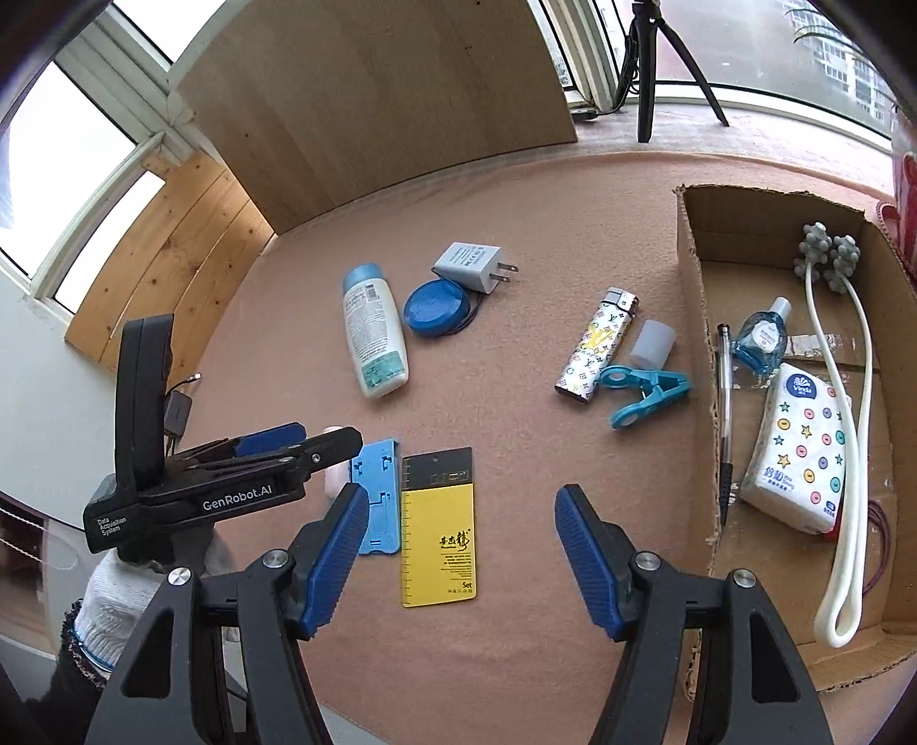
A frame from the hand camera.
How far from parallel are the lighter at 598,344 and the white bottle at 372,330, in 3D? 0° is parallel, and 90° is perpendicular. 53 degrees
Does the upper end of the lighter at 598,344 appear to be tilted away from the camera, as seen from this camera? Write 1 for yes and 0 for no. 1
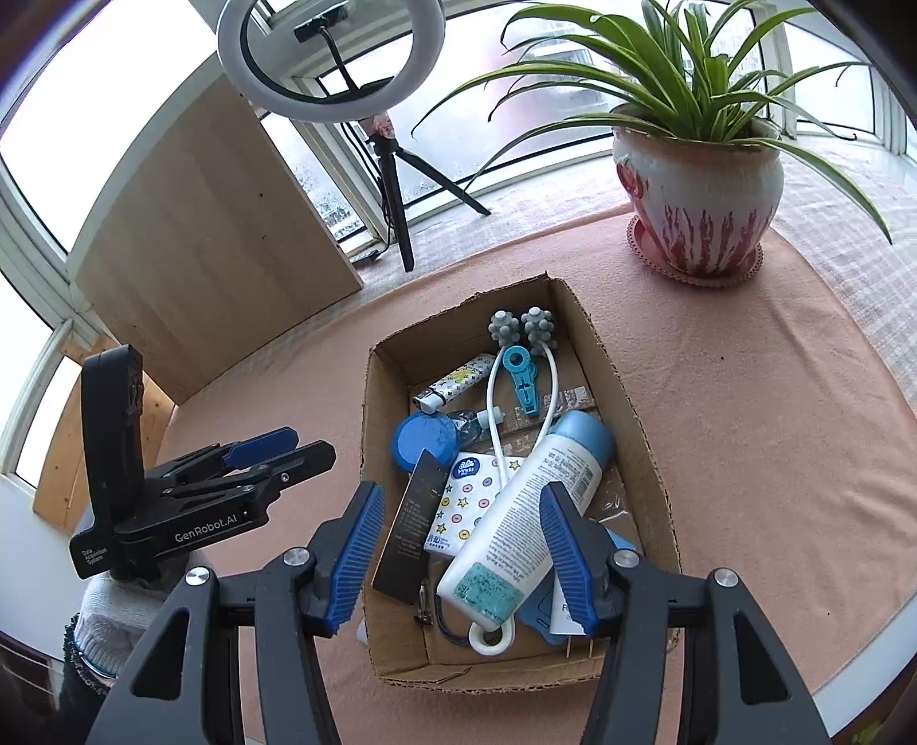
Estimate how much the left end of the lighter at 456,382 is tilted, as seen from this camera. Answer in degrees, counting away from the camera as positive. -33
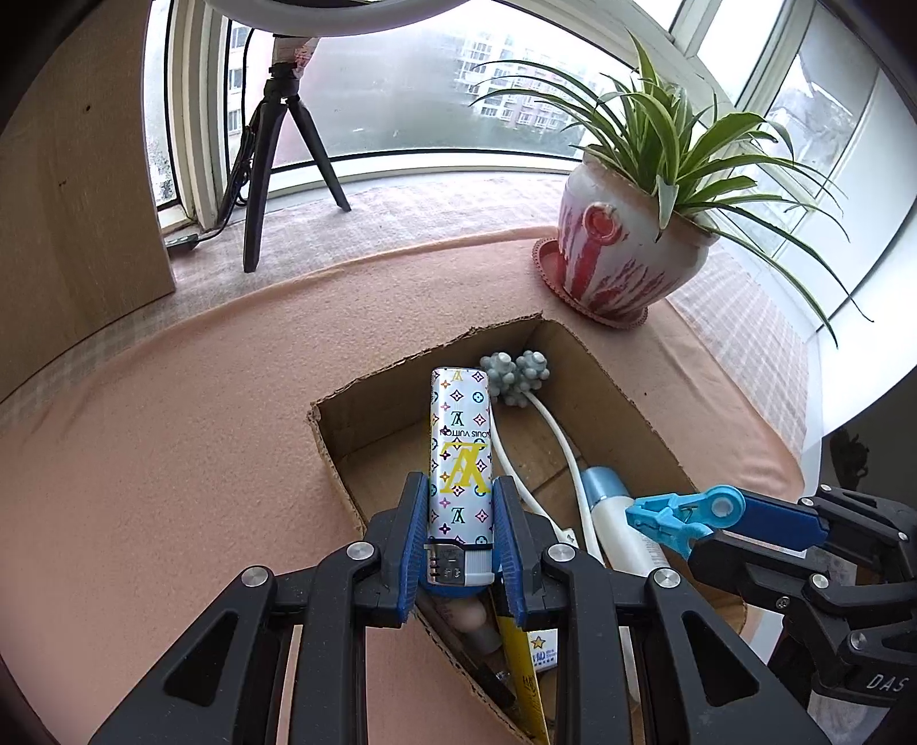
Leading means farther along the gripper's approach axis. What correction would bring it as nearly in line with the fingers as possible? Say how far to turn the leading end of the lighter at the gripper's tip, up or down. Turn it down by 52 degrees
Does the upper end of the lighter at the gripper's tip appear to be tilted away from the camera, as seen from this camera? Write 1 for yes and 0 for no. 1
